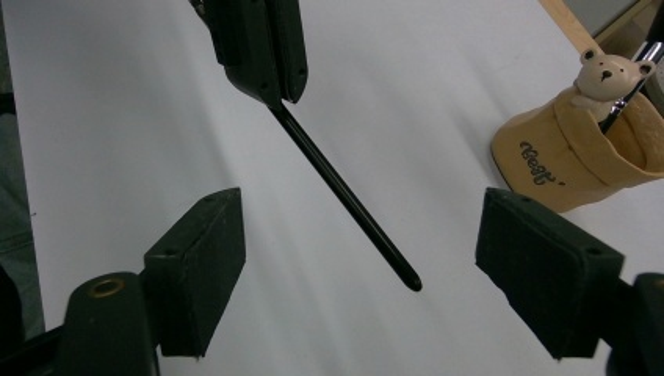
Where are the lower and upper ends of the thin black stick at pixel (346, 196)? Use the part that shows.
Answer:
(418, 290) and (275, 104)
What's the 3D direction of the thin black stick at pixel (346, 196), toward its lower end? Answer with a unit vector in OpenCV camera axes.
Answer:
[0.59, 0.78, -0.20]
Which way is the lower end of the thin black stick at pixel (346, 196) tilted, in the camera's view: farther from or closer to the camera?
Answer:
Closer.
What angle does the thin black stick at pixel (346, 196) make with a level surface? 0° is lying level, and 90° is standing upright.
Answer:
1°.
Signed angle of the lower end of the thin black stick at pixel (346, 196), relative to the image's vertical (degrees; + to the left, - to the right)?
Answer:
-38
